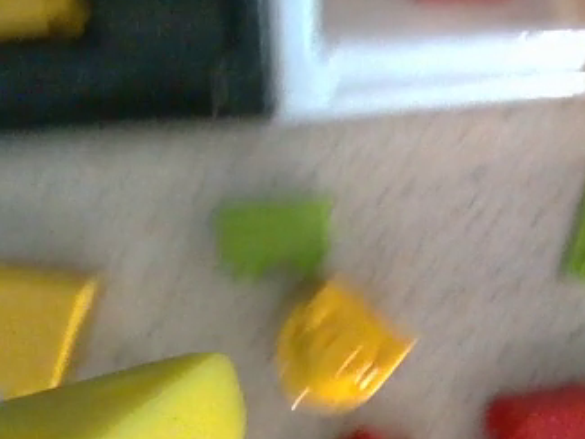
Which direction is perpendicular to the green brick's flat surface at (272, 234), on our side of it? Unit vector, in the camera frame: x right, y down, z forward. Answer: [0.04, 0.06, -1.00]
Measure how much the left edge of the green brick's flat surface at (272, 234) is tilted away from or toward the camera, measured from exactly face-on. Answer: 1 degree toward the camera
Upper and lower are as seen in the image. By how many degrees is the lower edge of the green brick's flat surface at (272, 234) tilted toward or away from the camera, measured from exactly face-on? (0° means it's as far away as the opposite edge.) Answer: 5 degrees away from the camera
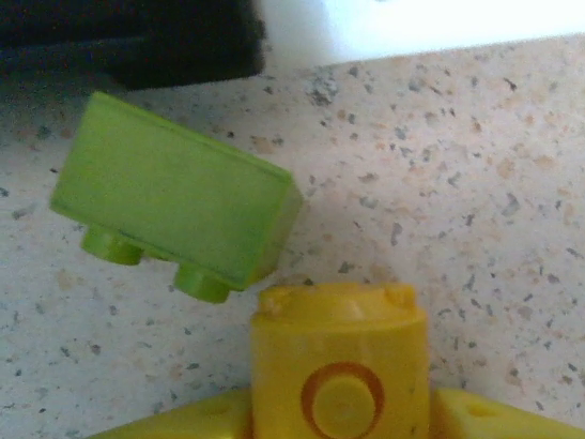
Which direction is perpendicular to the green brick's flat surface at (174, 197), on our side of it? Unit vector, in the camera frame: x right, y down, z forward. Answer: [-0.09, -0.04, -1.00]
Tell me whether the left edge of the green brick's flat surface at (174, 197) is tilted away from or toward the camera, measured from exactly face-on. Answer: away from the camera
